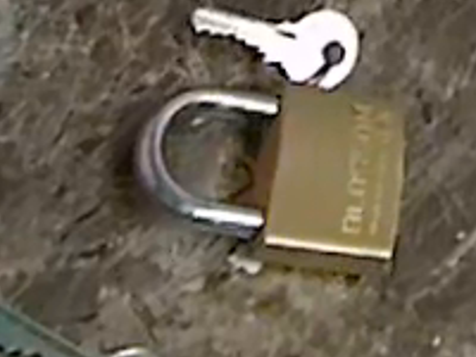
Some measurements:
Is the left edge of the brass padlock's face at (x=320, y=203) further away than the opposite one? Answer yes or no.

no

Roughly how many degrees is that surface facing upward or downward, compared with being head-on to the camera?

up by 28°

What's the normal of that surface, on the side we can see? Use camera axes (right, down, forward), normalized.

[0.35, -0.44, -0.83]

